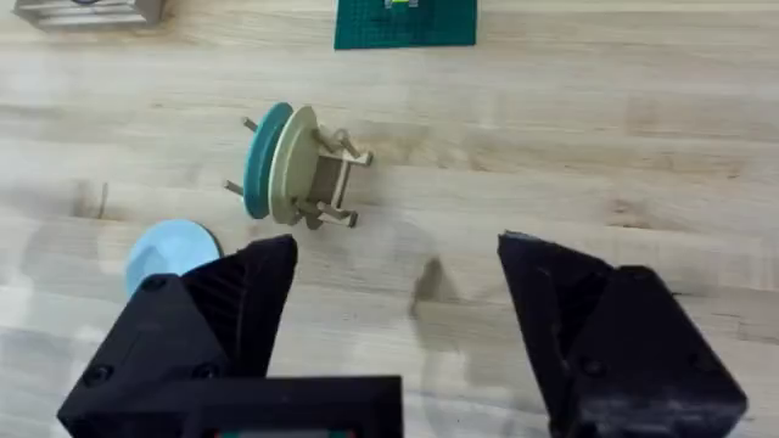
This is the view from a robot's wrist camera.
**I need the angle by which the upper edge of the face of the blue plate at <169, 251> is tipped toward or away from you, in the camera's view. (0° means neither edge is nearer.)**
5° away from me

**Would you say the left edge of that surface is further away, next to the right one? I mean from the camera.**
yes

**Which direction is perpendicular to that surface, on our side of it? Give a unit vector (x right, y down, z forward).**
x=-0.20, y=-0.12, z=-0.97

